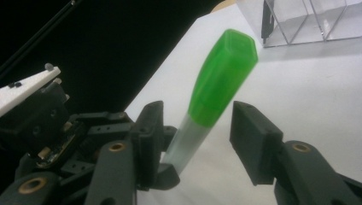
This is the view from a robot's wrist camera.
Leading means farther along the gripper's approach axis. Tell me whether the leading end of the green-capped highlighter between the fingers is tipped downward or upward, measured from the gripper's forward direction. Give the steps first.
Ends: lower (172, 169); upper (244, 34)
Axis, upper to lower (right, down, forward): (-0.28, 0.70, 0.66)
Fingers: (-0.01, -0.31, 0.95)
Result: Down
